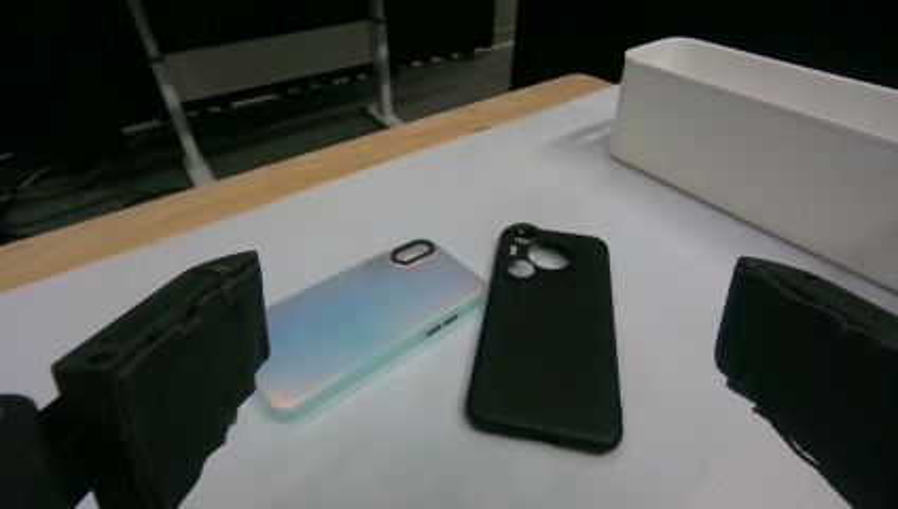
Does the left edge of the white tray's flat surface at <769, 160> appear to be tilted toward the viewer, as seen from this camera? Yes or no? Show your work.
Normal (right, down, forward): [-0.78, 0.44, -0.44]
Result: no
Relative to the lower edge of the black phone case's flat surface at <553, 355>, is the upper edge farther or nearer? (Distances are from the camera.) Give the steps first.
Normal (right, down, forward): [0.02, -0.75, -0.66]
Result: farther
